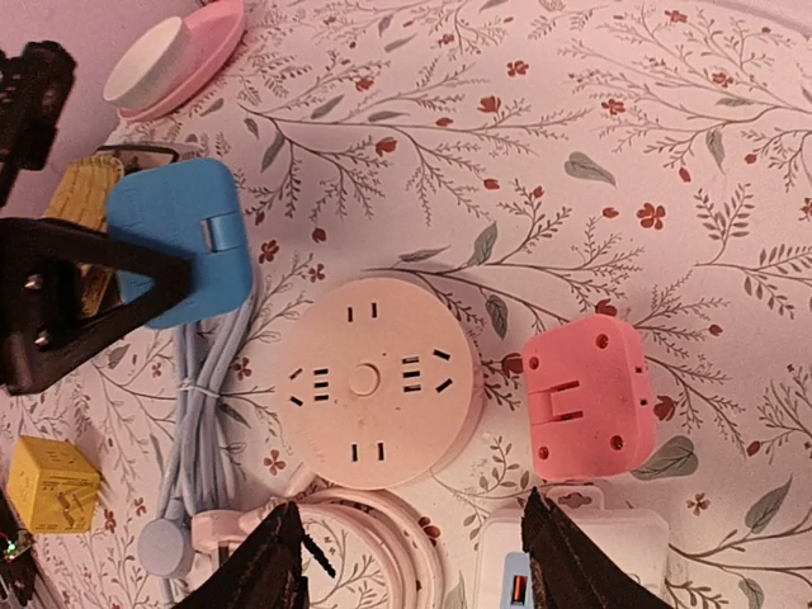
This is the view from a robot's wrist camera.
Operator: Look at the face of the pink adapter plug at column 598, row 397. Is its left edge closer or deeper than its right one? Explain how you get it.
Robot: Normal (right, down, forward): (-0.83, -0.17, -0.53)
Result: deeper
